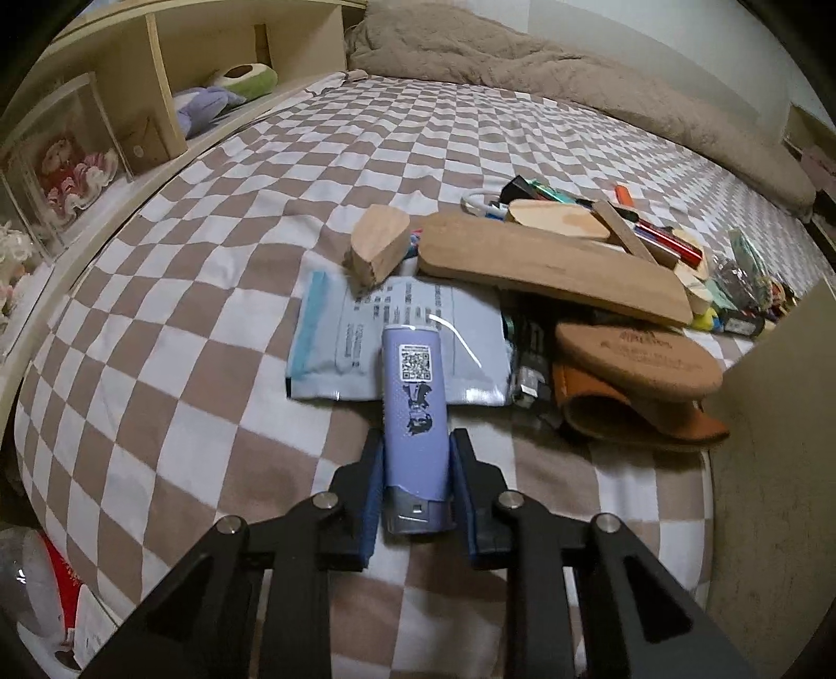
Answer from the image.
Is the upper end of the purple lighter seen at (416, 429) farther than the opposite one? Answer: Yes.
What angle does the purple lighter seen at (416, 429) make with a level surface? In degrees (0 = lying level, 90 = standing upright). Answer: 9°.
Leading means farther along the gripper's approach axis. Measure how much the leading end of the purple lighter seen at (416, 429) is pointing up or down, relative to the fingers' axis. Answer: Up by 51°.
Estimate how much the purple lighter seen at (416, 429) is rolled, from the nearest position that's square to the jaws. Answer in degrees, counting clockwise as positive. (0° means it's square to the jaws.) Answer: 0
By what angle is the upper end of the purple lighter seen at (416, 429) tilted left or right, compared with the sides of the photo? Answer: 0°.
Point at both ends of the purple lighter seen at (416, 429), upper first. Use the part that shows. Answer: (416, 324) and (416, 533)
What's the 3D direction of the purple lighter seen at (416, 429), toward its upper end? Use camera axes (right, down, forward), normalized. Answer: x=-0.01, y=-0.89, z=0.46
